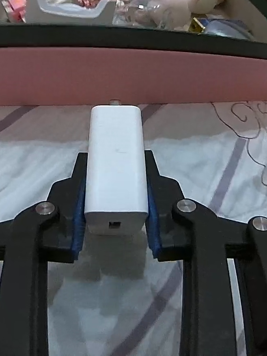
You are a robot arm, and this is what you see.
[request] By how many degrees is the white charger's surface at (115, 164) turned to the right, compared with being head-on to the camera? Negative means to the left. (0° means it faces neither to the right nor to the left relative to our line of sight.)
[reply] 0
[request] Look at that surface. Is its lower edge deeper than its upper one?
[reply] no
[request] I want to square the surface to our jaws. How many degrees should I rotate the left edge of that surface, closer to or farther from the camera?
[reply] turn it closer to the camera by 1°
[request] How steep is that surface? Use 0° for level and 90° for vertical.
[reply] 11°
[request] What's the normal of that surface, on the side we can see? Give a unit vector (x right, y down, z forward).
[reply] x=0.06, y=-0.42, z=-0.90
